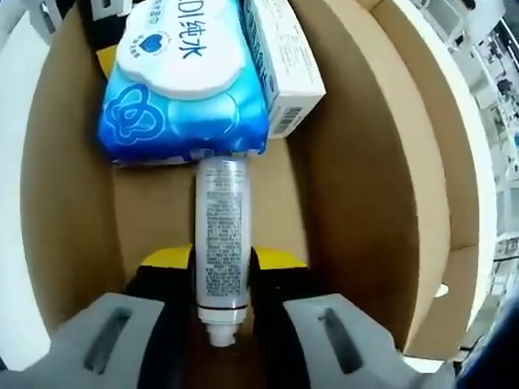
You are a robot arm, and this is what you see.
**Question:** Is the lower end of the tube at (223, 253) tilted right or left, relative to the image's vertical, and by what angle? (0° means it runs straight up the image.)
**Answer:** left by 2°

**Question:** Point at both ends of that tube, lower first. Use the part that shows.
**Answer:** (219, 346) and (225, 157)

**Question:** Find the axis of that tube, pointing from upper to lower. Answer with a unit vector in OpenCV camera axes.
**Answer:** x=0.01, y=1.00, z=-0.05

